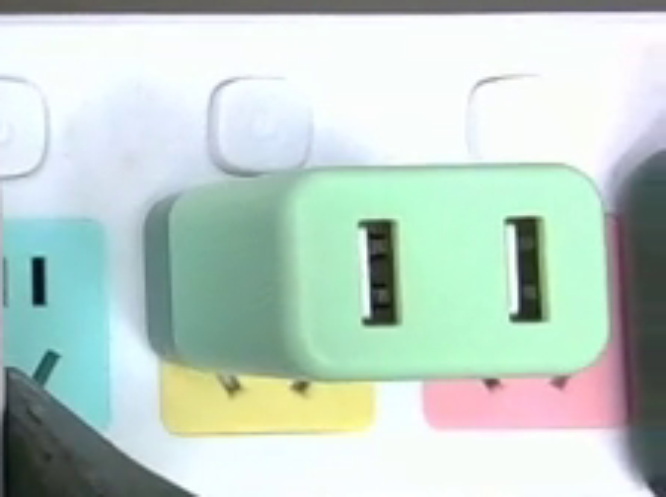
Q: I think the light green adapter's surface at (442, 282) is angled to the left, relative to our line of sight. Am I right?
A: No.
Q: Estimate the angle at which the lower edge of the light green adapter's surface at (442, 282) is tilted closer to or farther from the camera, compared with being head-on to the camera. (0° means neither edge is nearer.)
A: Closer to the camera by 1 degree.
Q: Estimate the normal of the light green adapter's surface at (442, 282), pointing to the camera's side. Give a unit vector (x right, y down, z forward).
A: x=0.52, y=-0.04, z=-0.86
